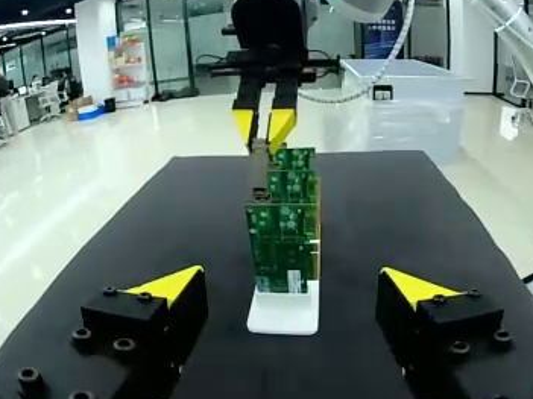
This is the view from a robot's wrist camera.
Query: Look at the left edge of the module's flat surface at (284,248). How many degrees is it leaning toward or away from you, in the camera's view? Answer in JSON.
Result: {"direction": "away", "degrees": 4}
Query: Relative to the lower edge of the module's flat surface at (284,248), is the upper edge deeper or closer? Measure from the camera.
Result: closer
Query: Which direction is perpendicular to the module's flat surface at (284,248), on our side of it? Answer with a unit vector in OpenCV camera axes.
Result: [-0.11, 0.46, -0.88]
